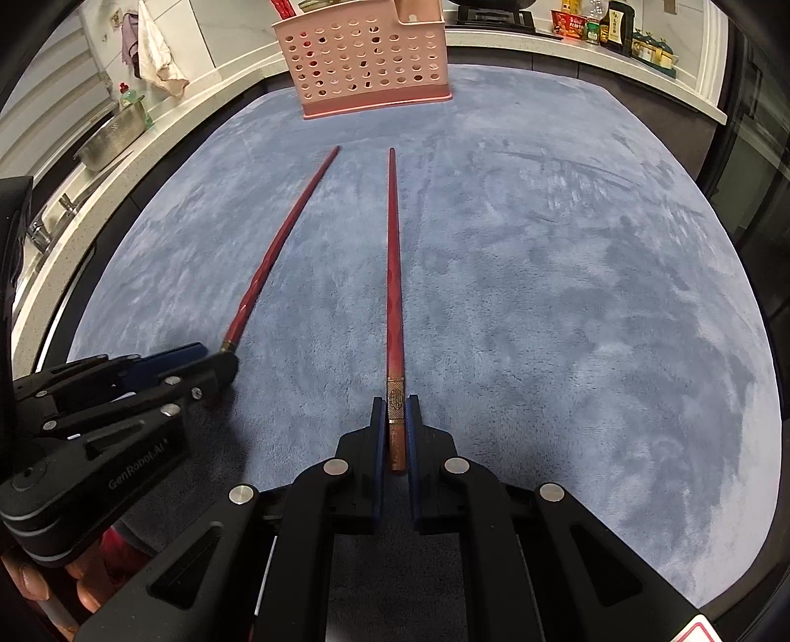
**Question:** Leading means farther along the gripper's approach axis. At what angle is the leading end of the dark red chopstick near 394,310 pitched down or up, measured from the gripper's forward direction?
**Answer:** 46° up.

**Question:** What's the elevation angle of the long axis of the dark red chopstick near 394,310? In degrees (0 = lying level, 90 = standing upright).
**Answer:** 2°.

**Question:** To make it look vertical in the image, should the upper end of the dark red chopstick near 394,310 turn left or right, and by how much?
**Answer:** Turn it 1° right.

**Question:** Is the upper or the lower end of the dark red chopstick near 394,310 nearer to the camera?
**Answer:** The lower end.

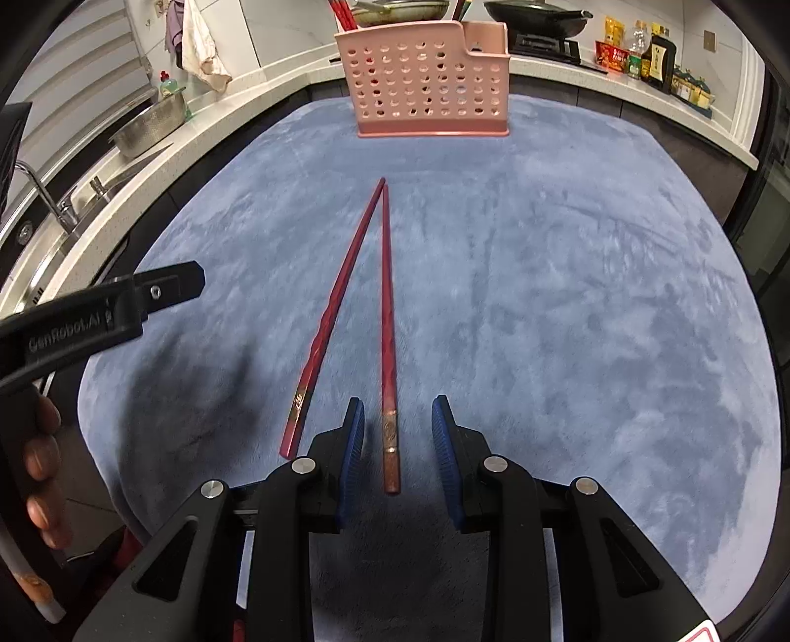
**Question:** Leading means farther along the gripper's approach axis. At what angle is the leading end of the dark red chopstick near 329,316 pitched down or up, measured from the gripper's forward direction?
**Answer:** 45° up.

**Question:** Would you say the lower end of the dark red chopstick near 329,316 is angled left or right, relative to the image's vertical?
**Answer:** Left.

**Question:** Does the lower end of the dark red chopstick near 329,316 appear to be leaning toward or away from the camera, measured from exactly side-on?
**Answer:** Toward the camera.

